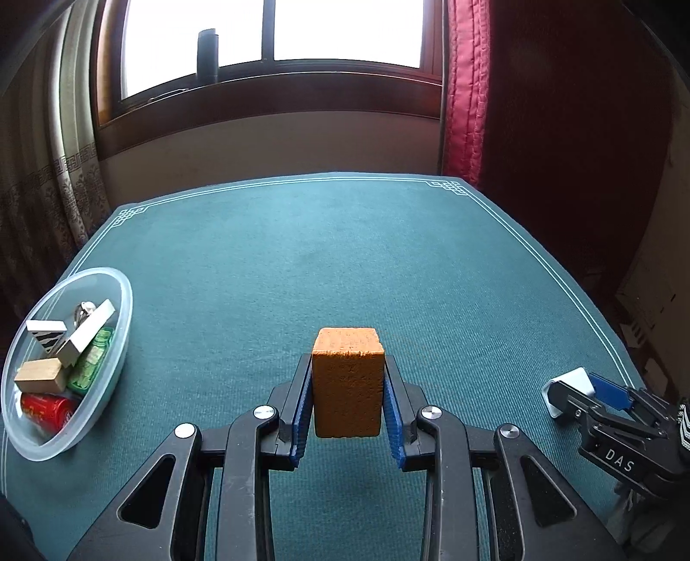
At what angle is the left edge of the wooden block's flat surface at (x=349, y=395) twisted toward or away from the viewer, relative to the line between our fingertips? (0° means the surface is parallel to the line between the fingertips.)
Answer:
0 degrees
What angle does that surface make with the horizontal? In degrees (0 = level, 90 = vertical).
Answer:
56 degrees
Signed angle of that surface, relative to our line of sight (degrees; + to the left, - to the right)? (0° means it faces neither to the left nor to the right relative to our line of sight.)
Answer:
-1
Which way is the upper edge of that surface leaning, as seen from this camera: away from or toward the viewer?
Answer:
toward
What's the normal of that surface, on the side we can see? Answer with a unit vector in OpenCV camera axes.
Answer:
[0.00, 0.12, -0.99]
